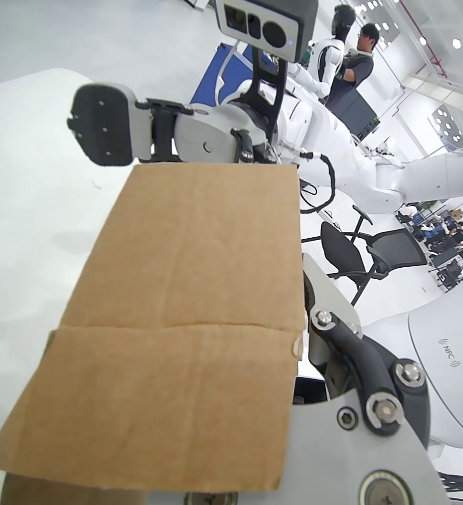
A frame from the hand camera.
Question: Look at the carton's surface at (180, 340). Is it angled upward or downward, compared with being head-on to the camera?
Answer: upward

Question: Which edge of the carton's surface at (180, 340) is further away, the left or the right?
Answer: the left edge

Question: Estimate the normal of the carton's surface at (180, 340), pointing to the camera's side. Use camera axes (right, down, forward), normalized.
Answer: x=-0.16, y=-0.61, z=-0.77

